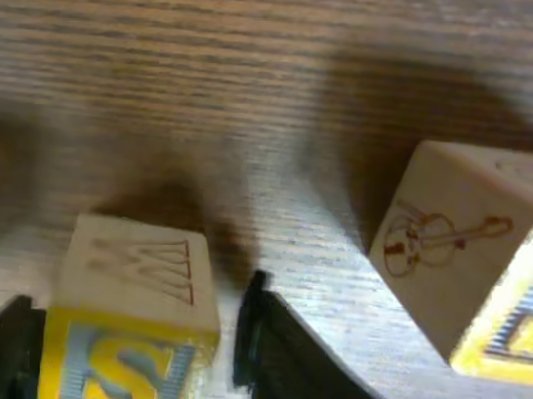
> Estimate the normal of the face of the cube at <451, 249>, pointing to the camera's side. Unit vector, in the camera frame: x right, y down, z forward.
[-0.94, -0.13, -0.33]
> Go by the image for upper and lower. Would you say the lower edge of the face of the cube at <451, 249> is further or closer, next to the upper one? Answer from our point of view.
closer
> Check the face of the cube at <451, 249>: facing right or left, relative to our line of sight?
left
